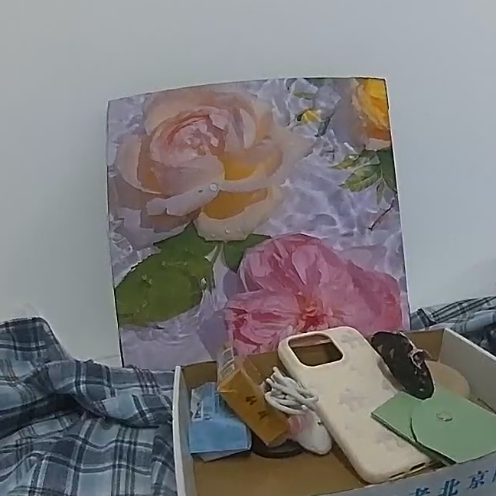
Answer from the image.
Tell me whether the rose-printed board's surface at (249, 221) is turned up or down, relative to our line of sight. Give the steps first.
Normal (right, down, forward): [0.02, -0.14, -0.99]
Result: up
